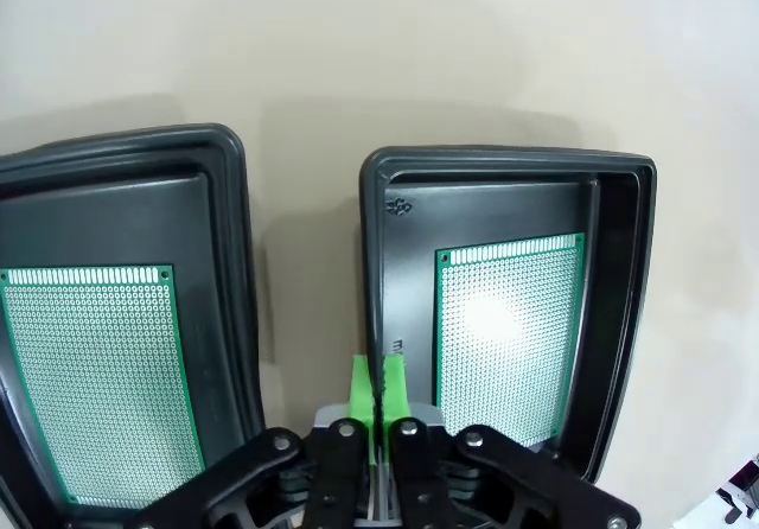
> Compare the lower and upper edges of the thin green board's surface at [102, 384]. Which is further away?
The lower edge.
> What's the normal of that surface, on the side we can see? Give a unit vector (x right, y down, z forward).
(0.29, 0.25, -0.93)
